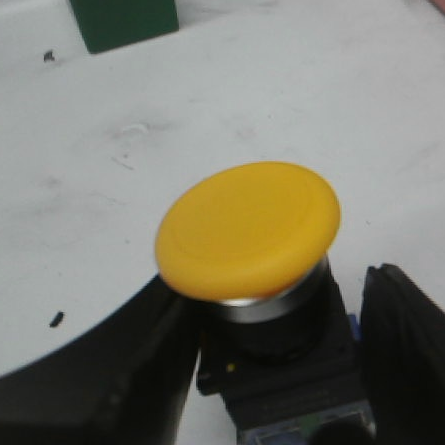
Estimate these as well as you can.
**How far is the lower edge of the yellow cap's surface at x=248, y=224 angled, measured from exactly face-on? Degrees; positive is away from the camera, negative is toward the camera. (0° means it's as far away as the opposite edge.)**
-44

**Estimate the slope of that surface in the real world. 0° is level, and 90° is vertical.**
17 deg

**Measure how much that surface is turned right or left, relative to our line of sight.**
14 deg left

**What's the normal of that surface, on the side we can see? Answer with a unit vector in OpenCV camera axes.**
x=-0.22, y=-0.69, z=-0.69

